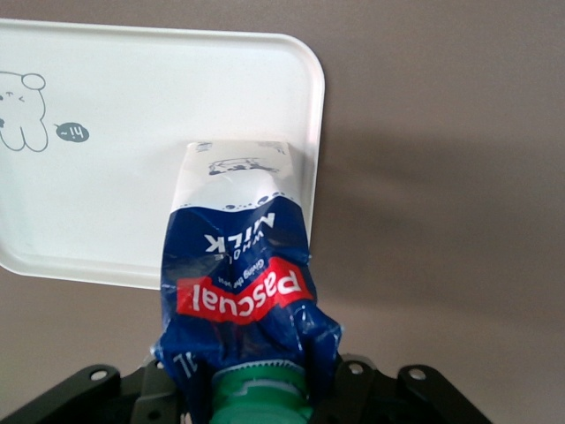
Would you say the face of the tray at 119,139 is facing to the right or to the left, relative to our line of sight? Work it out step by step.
Normal (right, down, forward): x=-0.11, y=0.40, z=-0.91
Result: Left.

